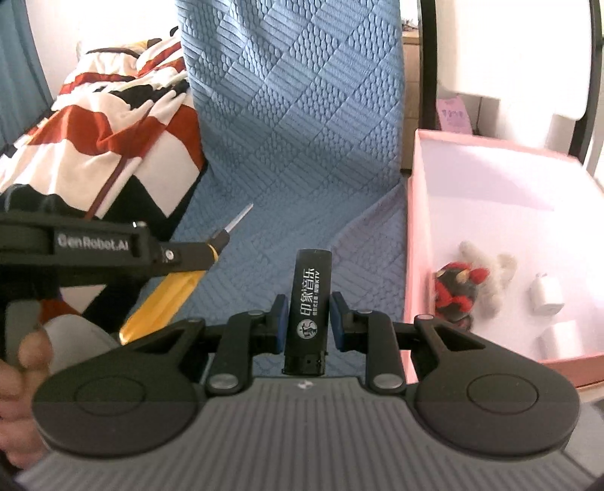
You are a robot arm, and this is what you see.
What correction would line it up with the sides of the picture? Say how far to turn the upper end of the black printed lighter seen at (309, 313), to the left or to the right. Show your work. Ends: upper (315, 248); lower (302, 377)
Result: Turn it to the left by 6 degrees
